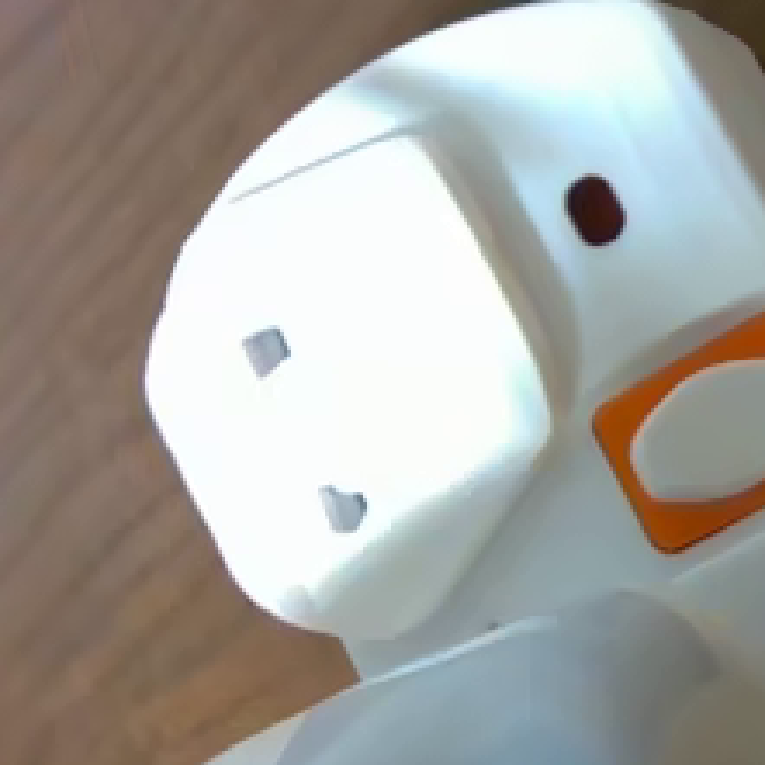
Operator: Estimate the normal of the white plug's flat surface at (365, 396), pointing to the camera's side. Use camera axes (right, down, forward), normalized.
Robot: x=-0.72, y=0.07, z=-0.69
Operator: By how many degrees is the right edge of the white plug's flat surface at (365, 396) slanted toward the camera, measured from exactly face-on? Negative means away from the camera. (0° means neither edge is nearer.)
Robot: 47
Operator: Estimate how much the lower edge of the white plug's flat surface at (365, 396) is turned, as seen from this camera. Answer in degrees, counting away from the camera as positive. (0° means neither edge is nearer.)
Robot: 7
